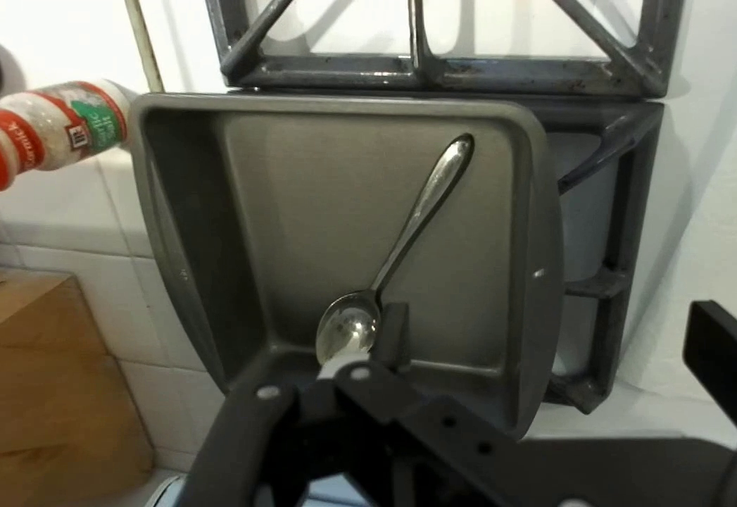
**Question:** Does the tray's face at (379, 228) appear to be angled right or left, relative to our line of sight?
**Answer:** left

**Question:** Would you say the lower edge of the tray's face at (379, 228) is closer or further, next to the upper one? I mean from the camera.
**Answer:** further

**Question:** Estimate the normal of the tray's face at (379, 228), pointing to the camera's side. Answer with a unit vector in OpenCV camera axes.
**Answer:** x=-0.31, y=0.50, z=-0.81

